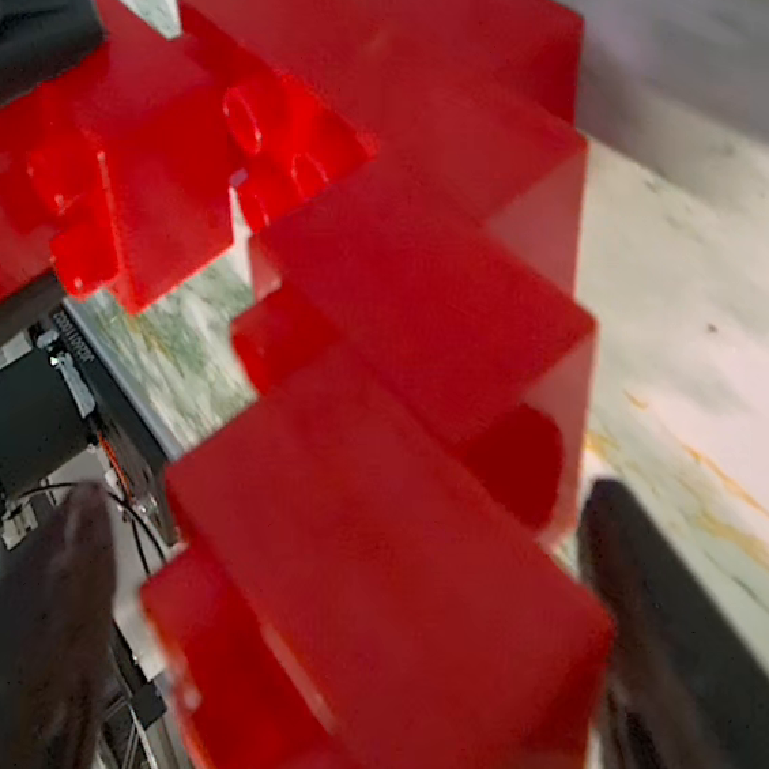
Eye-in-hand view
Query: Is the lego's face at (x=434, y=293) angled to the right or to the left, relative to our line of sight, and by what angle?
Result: To the right by 8°.
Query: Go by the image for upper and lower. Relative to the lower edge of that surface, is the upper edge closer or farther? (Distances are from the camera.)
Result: Farther.
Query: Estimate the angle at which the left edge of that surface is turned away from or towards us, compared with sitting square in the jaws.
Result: Towards us by 1°.
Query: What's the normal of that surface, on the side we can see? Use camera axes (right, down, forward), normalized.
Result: x=0.08, y=-0.49, z=-0.87
